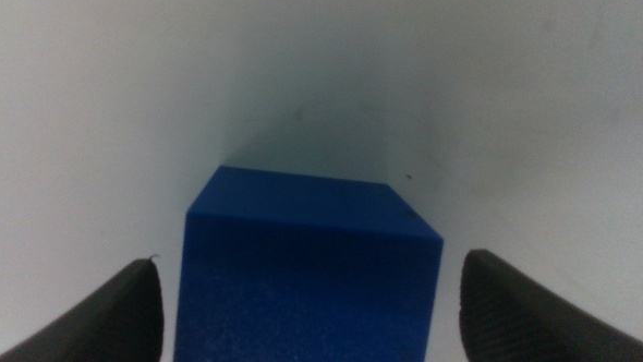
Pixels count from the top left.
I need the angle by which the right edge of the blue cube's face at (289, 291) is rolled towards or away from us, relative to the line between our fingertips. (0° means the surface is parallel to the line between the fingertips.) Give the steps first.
Normal (right, down, forward): (0.06, 0.19, -0.98)
Line between the fingertips: (1.00, -0.05, 0.04)
Result: Away from us by 1 degree.

